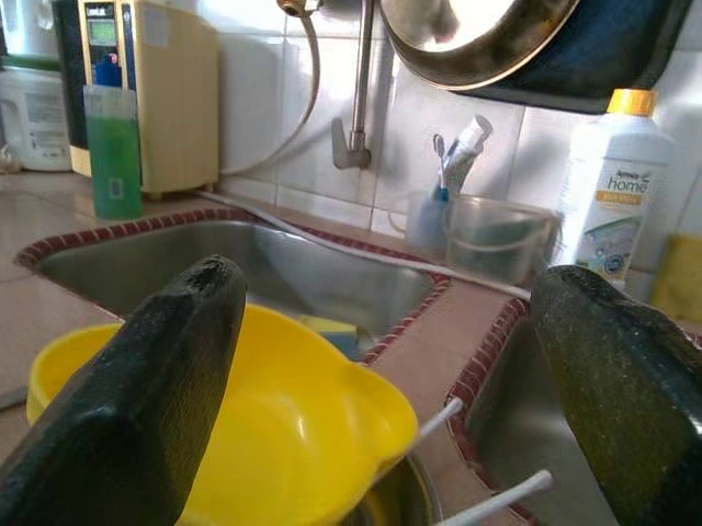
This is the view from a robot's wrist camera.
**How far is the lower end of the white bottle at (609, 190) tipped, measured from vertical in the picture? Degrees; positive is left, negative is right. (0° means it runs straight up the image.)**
11

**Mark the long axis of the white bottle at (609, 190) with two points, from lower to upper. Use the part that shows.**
(592, 282) and (628, 90)

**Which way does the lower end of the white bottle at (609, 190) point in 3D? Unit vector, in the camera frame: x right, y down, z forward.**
(-0.06, 0.97, 0.25)

